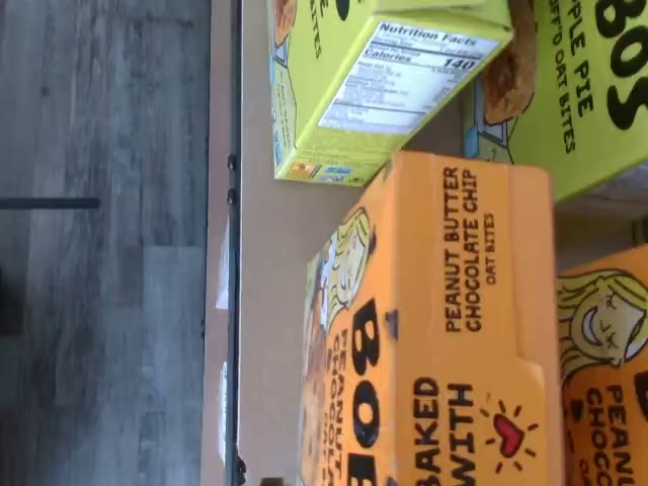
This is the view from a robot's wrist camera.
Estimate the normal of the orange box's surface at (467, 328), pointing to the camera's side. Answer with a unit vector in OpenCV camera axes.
[0.15, -0.26, -0.96]
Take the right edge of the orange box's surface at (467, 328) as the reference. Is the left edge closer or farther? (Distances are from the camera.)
closer
